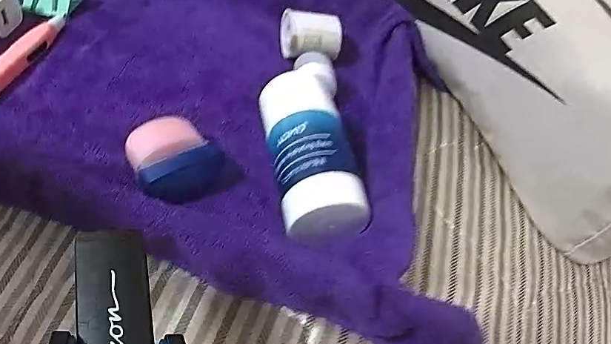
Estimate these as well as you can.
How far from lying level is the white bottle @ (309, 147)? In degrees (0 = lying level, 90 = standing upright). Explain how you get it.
Ends: upper (286, 57); lower (326, 238)
Axis, lower to upper (right, down, forward): (-0.15, -0.80, 0.58)
Up: (0.23, -0.61, -0.75)
Result: 1°

